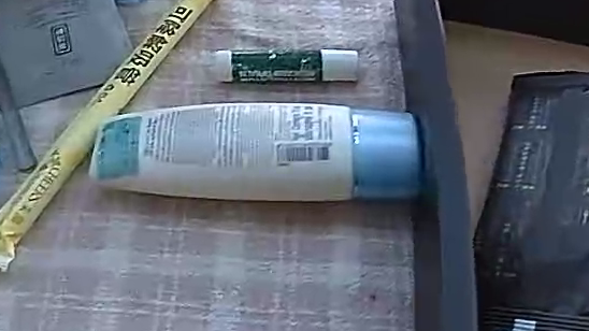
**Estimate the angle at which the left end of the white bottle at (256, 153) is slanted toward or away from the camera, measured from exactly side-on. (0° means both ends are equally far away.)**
6° away from the camera

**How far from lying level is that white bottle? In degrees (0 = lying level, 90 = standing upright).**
5°

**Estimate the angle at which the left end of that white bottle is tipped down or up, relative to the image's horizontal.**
1° down

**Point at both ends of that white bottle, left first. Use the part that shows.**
(88, 160) and (423, 153)

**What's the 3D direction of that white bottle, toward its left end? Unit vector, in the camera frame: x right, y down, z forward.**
[-1.00, 0.02, 0.05]

